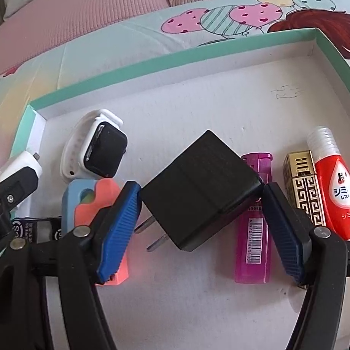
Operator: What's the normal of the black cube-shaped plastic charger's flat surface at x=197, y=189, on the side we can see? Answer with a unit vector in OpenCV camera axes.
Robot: (-0.36, -0.34, -0.87)
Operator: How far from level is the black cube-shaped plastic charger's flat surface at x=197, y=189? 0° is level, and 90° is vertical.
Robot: 5°
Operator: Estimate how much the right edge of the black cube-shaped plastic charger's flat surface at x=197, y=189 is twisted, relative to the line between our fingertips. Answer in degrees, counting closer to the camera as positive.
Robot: 16
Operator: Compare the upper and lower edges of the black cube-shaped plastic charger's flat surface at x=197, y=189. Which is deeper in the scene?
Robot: the upper edge
